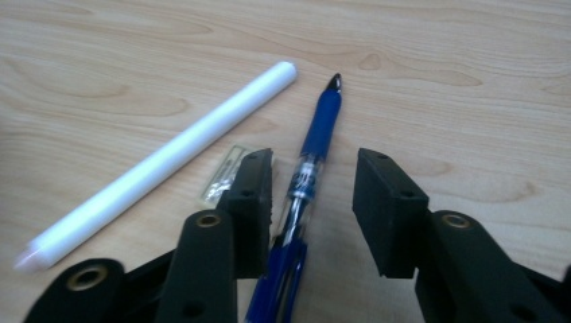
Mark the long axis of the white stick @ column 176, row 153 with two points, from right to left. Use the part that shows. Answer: column 294, row 65 and column 21, row 270
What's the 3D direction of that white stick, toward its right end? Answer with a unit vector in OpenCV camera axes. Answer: x=0.71, y=-0.63, z=0.31
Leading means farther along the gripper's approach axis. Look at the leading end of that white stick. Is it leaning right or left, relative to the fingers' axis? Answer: Right.
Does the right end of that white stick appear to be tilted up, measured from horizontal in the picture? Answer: Yes.
